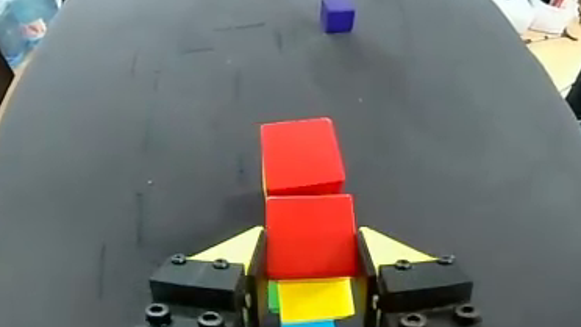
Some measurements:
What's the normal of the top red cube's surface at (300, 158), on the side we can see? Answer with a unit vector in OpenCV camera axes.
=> (-0.02, -0.49, -0.87)
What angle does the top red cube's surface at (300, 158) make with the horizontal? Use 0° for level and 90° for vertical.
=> 1°
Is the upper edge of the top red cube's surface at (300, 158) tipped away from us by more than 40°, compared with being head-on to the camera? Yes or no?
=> no
